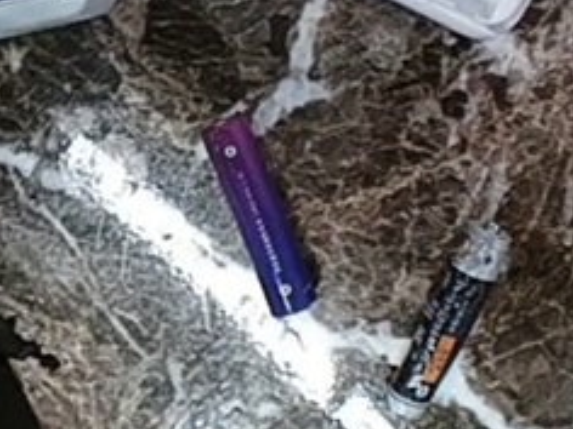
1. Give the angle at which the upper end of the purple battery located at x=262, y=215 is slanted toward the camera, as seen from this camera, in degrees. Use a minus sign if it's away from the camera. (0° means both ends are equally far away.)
11
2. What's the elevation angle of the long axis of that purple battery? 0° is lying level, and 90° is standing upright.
1 degree.
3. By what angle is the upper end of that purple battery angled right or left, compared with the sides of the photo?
Left by 22 degrees.
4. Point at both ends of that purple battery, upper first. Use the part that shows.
x=222, y=122 and x=299, y=310
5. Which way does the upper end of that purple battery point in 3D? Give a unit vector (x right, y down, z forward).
x=-0.39, y=-0.90, z=-0.19
